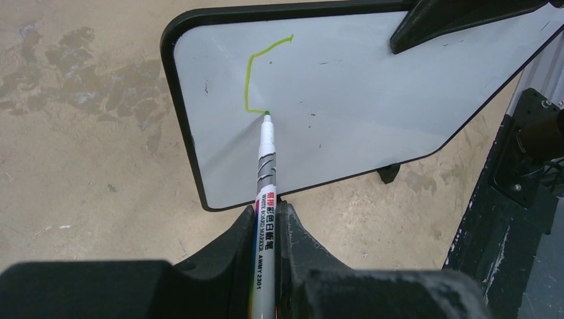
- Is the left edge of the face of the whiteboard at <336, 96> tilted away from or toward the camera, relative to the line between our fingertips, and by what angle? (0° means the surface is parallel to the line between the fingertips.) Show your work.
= Normal (right, down, forward): (0.32, 0.80, -0.50)
Line between the fingertips: (1.00, 0.01, 0.00)
Result: toward by 19 deg
